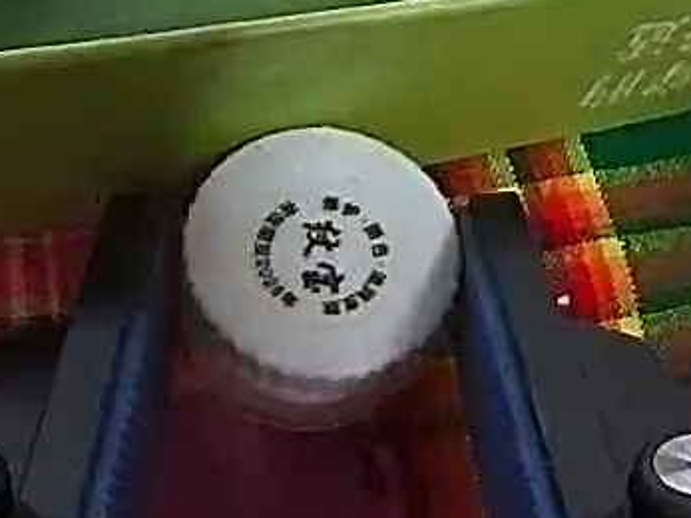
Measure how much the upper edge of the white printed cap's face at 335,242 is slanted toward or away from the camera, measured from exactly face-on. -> 19° away.
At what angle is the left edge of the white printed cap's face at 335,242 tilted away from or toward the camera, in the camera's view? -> 6° toward.
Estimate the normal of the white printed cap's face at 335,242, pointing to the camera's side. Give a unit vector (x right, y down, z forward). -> [0.11, -0.31, -0.94]
